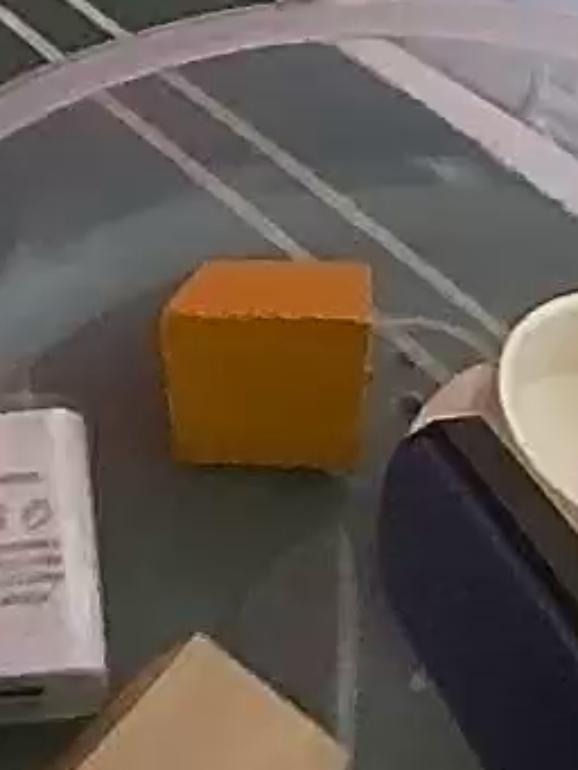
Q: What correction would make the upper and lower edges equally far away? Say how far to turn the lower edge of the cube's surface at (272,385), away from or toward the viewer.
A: turn it toward the viewer by 51 degrees
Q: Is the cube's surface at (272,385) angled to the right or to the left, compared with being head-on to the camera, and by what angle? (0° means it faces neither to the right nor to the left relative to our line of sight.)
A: to the left by 3 degrees
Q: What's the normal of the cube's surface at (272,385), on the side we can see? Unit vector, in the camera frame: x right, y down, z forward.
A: (-0.02, 0.78, -0.62)
